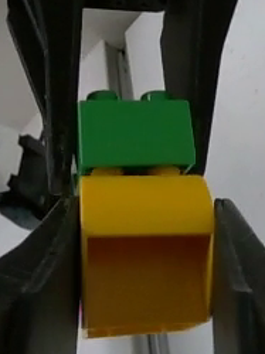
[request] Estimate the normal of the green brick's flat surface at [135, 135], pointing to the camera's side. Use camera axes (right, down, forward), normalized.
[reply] [0.19, -0.26, -0.95]
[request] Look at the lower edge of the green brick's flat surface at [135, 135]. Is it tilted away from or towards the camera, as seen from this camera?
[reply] towards
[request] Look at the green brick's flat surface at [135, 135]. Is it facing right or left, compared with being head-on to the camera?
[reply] right
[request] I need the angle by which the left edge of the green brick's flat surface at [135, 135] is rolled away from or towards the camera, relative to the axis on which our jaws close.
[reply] towards by 15 degrees
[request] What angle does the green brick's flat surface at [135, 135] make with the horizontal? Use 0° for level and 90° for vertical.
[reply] 65 degrees
